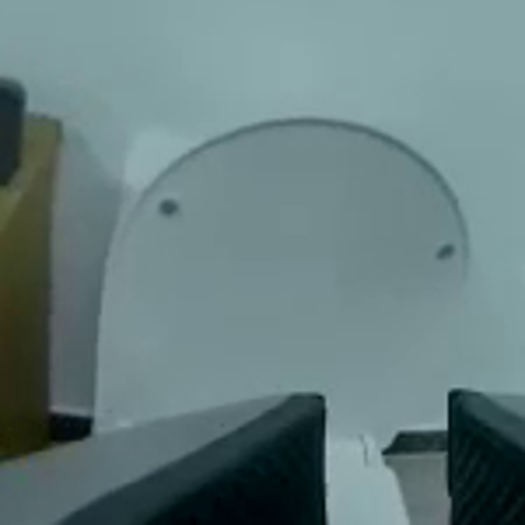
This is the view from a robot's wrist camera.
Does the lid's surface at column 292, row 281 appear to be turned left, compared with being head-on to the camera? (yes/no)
No.

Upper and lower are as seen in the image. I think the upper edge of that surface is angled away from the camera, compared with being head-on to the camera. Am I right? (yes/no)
No.

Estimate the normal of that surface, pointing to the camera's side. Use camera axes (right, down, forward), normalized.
x=0.09, y=0.53, z=-0.85

